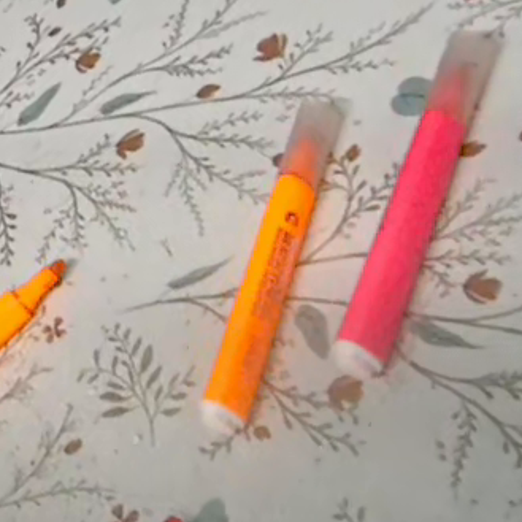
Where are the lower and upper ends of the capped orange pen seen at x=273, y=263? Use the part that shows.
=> x=220, y=430 and x=324, y=99
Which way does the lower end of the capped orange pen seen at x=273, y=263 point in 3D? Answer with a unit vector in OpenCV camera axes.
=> (-0.29, 0.83, -0.48)
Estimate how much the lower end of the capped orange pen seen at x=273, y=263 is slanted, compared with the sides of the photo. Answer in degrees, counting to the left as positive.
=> 17
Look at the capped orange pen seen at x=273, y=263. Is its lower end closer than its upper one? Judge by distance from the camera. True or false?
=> True.
